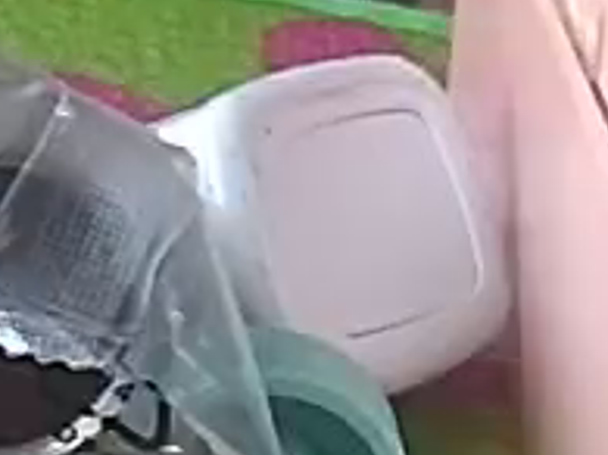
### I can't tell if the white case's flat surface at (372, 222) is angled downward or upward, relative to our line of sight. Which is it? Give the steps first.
Normal (right, down, forward): [0.59, -0.28, -0.76]
Result: up

